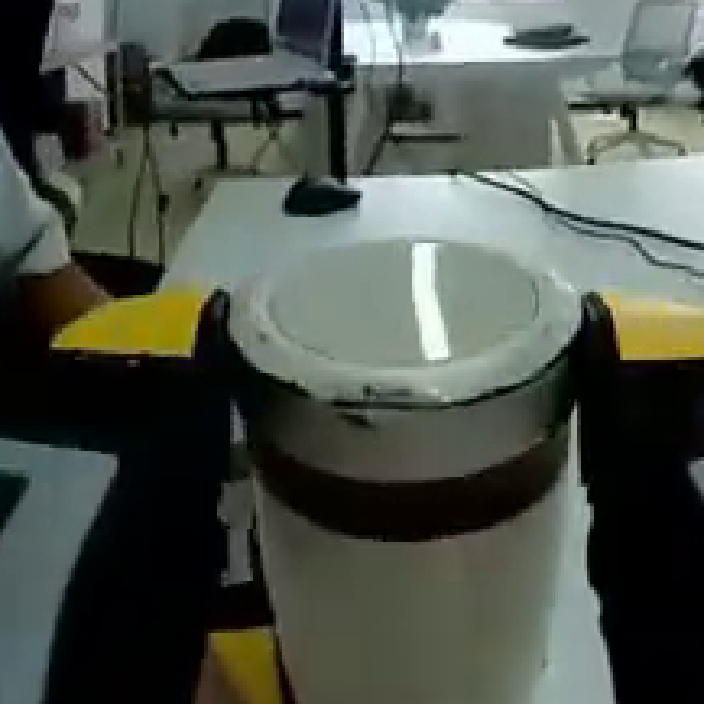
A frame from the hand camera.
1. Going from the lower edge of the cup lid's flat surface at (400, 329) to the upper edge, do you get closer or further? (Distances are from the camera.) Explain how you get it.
Normal (right, down, forward): [-0.04, -0.78, -0.63]
Result: further
